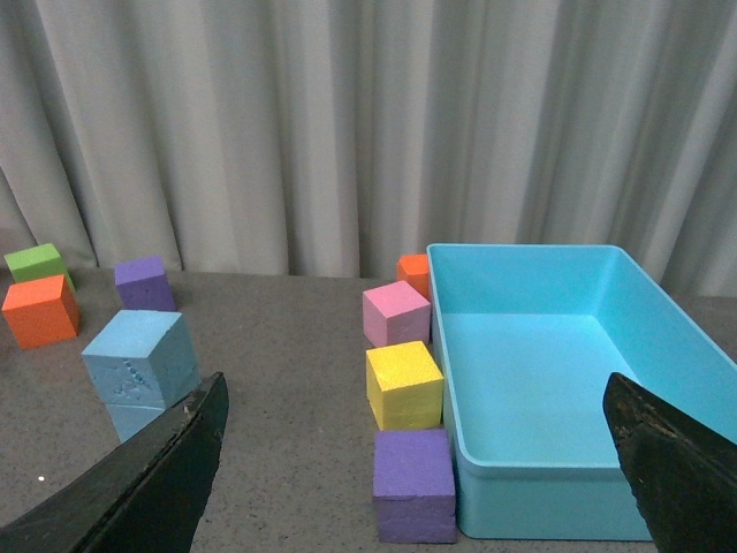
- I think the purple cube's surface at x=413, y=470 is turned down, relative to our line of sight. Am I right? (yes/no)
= No.
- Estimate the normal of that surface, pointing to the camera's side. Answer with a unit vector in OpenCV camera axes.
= x=-0.07, y=-0.86, z=-0.51
